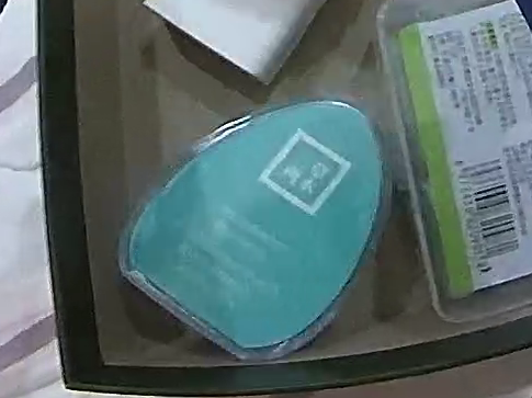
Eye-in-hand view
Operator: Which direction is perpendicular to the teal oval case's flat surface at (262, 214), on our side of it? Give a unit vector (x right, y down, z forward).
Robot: (-0.06, -0.01, -1.00)
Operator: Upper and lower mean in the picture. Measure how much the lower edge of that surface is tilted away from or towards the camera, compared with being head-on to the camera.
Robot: 1 degree away
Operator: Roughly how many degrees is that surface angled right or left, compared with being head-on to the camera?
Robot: 4 degrees left
